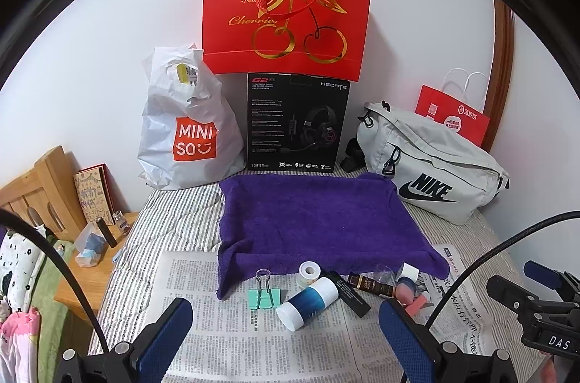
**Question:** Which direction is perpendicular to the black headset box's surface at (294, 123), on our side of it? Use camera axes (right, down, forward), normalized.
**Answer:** [0.08, 0.58, -0.81]

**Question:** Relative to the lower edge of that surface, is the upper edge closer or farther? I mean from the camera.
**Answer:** closer

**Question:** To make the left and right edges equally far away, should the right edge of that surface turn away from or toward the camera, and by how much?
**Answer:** turn it 6 deg toward the camera

